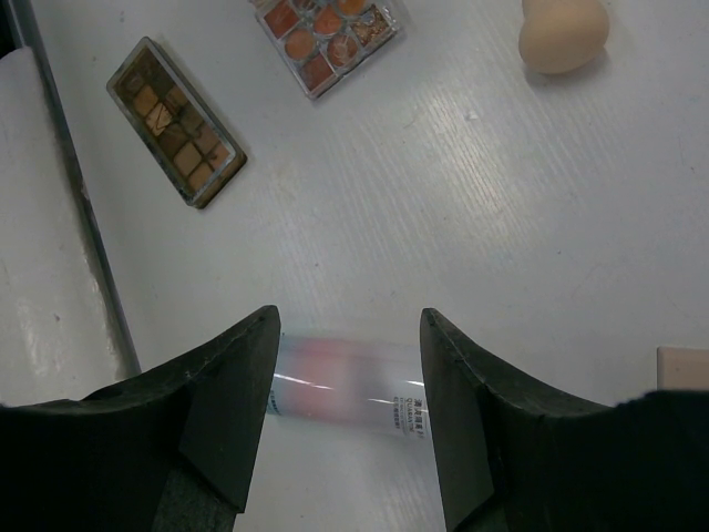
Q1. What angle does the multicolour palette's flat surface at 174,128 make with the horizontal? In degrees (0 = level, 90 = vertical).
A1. 0°

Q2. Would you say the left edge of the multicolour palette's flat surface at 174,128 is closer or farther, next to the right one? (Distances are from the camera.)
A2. Farther

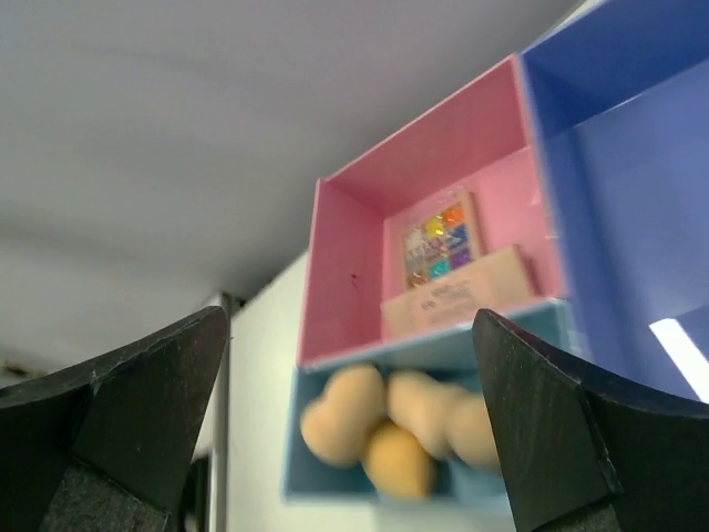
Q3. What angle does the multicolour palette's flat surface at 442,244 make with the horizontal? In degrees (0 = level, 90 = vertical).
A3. 1°

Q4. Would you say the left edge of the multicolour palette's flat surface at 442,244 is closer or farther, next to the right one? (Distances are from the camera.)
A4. Farther

